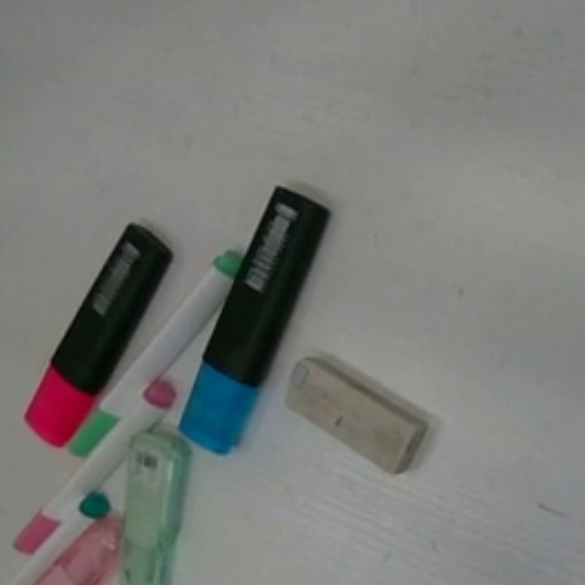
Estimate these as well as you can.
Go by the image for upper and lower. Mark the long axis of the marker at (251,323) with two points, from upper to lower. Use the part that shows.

(301,196) and (203,447)

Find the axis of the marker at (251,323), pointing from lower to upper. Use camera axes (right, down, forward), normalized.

(0.38, -0.91, -0.15)

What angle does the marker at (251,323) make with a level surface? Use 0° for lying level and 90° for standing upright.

1 degree

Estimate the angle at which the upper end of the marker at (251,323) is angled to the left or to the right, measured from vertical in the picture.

right by 21 degrees

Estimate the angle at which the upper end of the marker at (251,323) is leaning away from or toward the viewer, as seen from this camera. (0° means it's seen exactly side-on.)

toward by 12 degrees

